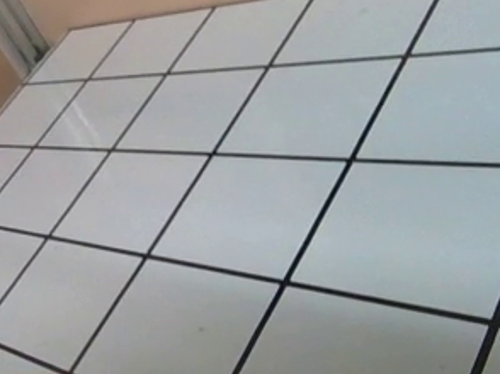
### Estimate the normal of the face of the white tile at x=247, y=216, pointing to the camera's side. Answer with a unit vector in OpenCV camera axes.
(-0.33, -0.69, -0.64)

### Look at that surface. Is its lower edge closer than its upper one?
Yep.

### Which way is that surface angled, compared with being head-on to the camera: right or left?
Left.

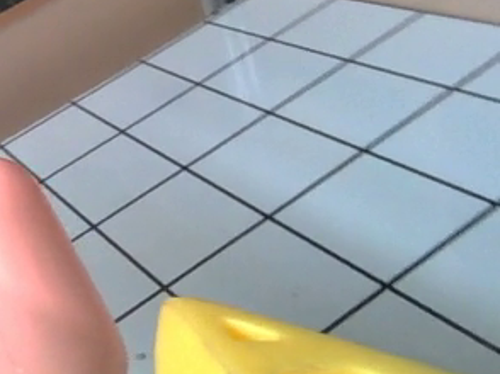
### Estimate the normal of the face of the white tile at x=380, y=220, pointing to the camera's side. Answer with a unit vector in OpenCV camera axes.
(-0.17, -0.76, -0.63)

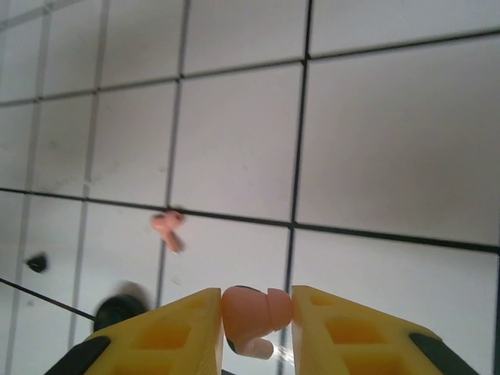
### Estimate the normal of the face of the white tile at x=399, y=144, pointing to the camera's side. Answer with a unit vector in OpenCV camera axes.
(-0.48, -0.08, -0.88)

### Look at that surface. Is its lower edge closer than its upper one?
Yep.

